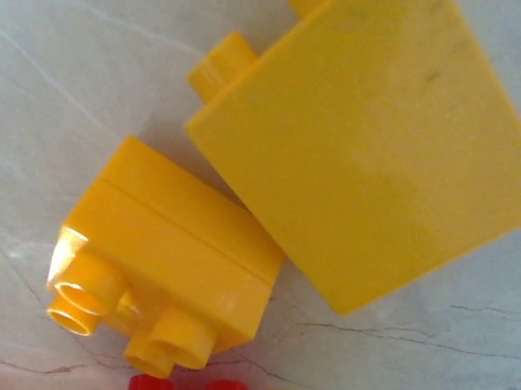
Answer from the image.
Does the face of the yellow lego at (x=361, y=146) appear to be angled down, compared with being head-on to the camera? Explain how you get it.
Normal (right, down, forward): x=0.01, y=0.34, z=-0.94
Result: yes
